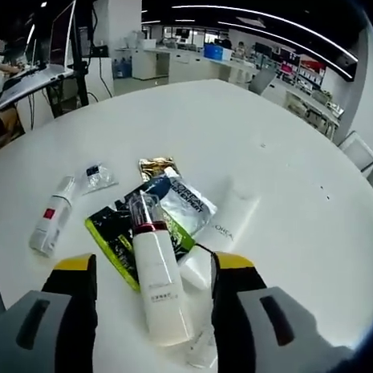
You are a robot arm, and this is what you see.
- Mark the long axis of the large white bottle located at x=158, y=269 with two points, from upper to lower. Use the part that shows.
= x=140, y=192 and x=177, y=343
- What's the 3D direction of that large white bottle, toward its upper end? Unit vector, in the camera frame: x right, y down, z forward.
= (-0.33, -0.72, 0.61)
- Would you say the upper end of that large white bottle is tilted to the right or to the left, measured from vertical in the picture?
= To the left
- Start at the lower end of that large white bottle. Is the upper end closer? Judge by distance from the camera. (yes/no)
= No
